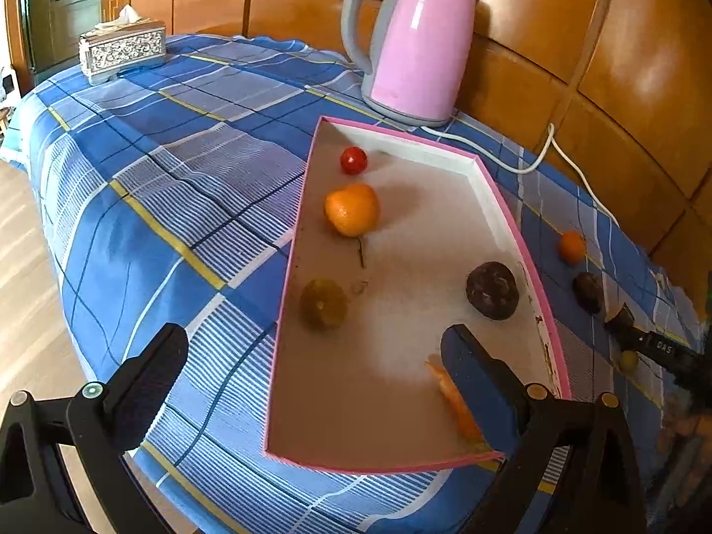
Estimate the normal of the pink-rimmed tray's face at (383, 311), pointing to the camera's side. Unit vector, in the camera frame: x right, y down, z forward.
x=0.25, y=-0.59, z=-0.77
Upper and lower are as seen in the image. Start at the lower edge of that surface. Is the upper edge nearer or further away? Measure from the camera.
Further away
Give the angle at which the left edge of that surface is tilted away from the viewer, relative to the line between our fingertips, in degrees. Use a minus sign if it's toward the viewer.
-8
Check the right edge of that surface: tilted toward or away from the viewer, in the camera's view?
Away
